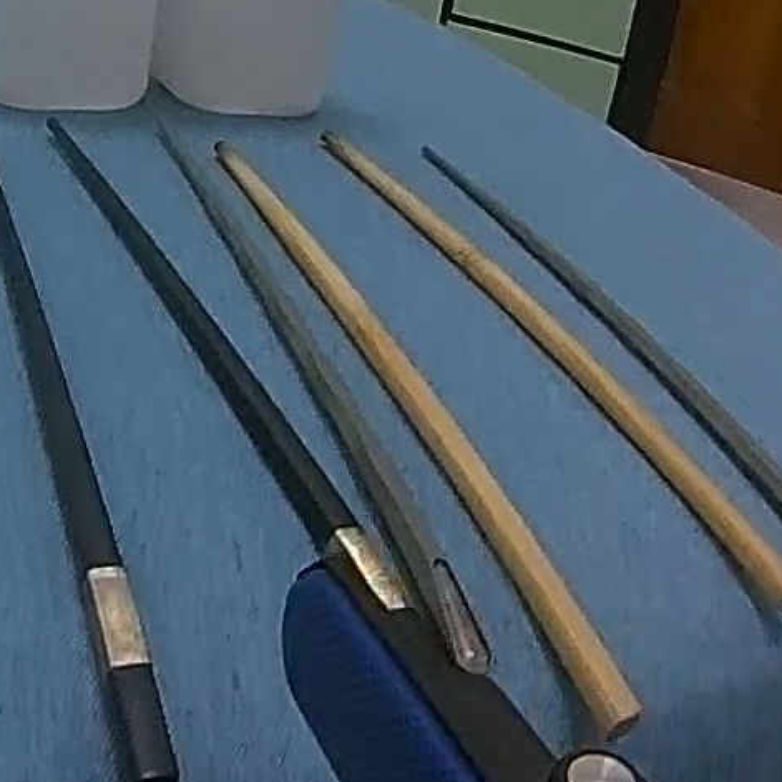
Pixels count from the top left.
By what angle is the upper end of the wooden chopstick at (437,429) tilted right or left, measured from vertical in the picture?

left by 35°

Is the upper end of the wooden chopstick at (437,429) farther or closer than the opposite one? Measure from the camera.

farther

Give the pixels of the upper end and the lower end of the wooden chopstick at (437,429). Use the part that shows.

(218,143) and (625,730)

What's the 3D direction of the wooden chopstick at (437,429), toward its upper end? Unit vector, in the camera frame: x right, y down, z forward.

(-0.43, -0.58, 0.69)

